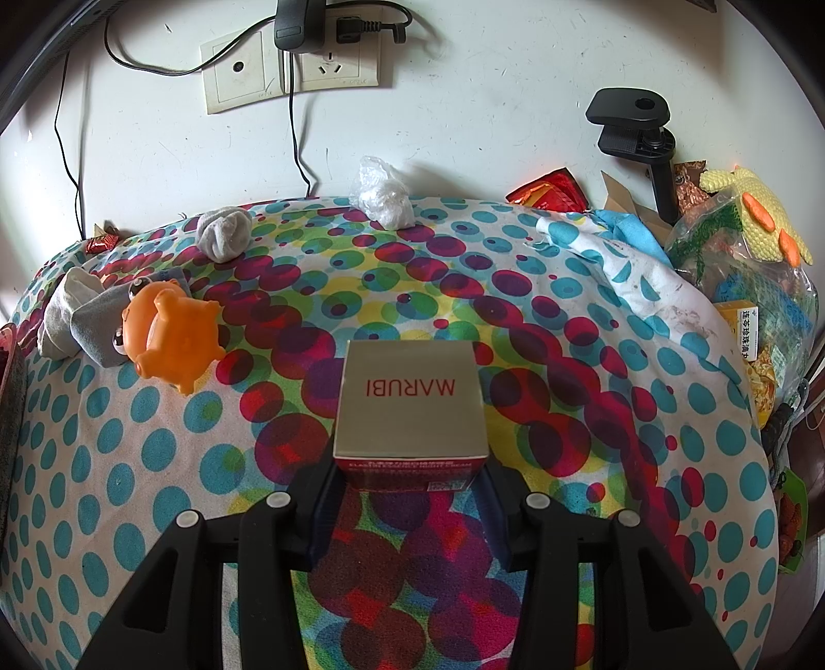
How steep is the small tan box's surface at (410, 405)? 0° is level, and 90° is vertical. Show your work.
Normal (right, down, forward): x=-0.01, y=-0.63, z=-0.77
Up: x=0.03, y=-0.68, z=-0.73
Result: 4 degrees
